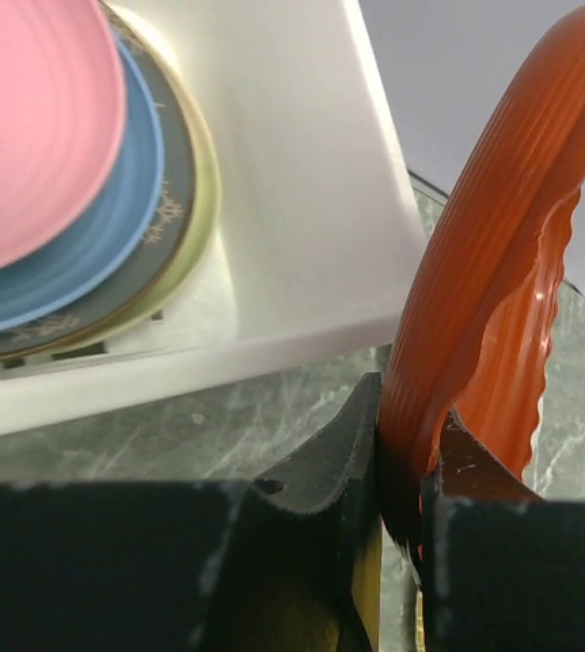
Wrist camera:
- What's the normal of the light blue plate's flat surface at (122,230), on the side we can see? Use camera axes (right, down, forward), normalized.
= x=0.42, y=-0.25, z=-0.88
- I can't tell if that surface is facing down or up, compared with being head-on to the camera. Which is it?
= up
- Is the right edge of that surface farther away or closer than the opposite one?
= farther away
